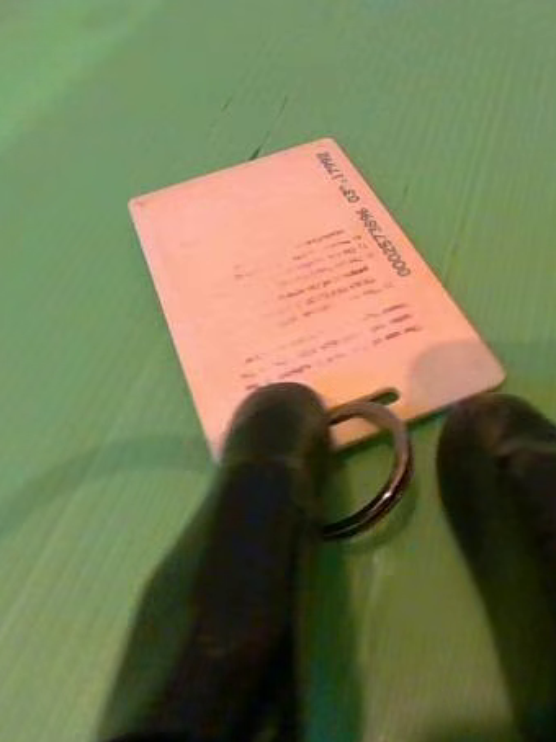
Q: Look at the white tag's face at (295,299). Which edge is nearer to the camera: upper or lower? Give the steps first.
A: Normal (right, down, forward): x=-0.20, y=-0.60, z=-0.78
Result: The lower edge.
